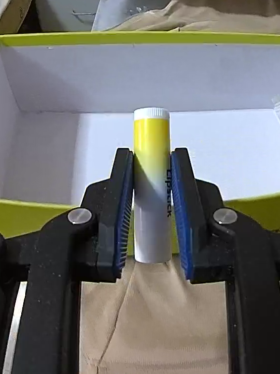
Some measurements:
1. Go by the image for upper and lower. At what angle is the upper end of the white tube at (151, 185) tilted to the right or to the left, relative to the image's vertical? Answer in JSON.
{"direction": "left", "degrees": 1}
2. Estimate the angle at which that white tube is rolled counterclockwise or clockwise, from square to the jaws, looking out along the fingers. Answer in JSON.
{"direction": "CCW", "degrees": 1}
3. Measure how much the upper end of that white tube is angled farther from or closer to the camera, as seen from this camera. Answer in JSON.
{"direction": "closer", "degrees": 10}
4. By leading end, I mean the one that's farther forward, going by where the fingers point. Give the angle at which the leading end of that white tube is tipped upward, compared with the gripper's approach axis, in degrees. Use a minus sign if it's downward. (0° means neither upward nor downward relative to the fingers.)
64
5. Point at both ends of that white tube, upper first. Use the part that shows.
(150, 107) and (152, 263)
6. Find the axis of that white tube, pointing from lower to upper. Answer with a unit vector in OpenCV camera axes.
x=-0.01, y=-0.99, z=-0.17
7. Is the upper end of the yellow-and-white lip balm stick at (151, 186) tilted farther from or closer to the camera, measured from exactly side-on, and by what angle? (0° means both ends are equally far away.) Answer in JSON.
{"direction": "closer", "degrees": 10}
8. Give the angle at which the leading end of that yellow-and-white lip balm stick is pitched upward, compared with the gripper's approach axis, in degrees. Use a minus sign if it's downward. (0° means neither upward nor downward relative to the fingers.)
64
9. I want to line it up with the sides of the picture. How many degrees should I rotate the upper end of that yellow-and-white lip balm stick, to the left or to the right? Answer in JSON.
{"turn": "right", "degrees": 1}
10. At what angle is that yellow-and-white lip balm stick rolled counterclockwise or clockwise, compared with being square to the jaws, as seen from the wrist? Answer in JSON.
{"direction": "CCW", "degrees": 1}
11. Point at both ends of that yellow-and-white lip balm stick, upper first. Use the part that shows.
(150, 107) and (152, 264)
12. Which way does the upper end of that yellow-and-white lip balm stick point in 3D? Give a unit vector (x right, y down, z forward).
x=-0.01, y=-0.99, z=-0.17
